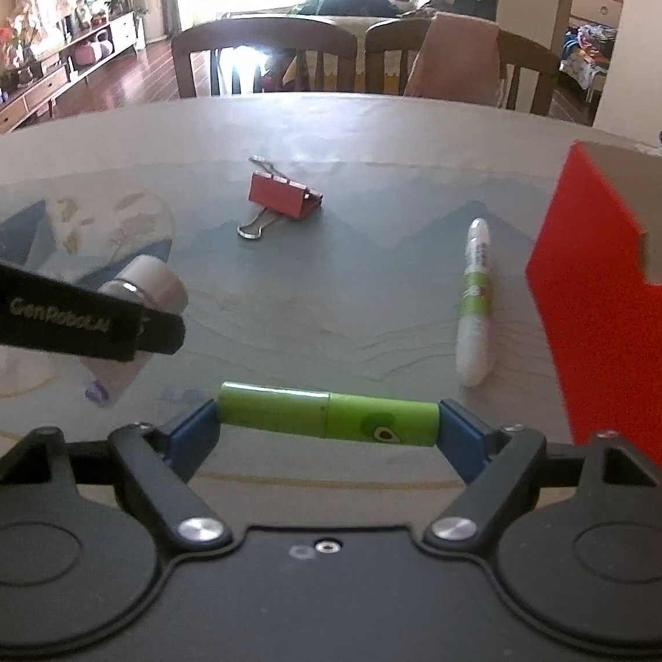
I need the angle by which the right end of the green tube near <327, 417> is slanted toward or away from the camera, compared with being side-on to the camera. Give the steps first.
Ends: right <438, 427>; left <216, 402>
Axis, left to right (right, down, forward): (0.99, 0.12, 0.02)
Result: away from the camera by 2 degrees
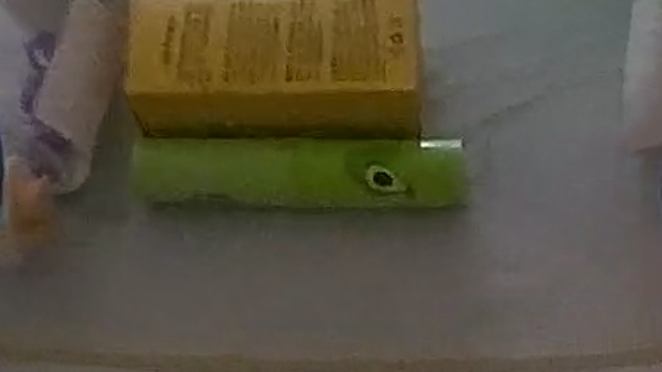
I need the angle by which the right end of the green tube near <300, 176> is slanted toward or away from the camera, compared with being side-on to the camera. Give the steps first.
Ends: right <469, 178>; left <131, 169>
Axis, left to right (right, down, forward): (0.99, 0.02, -0.13)
Result: toward the camera by 9 degrees
